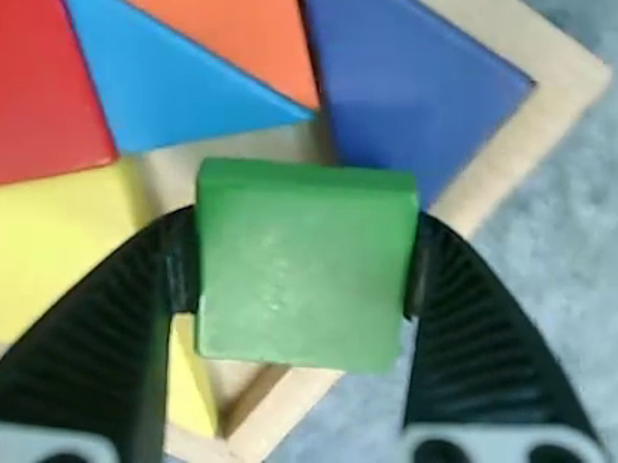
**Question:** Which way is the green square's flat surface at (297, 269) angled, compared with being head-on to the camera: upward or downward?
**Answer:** Down.

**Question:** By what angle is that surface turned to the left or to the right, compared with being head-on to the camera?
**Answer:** 2° left.

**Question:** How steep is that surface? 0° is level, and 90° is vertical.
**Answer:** 4°.

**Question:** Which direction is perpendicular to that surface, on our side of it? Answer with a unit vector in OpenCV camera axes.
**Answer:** x=-0.01, y=0.50, z=-0.87

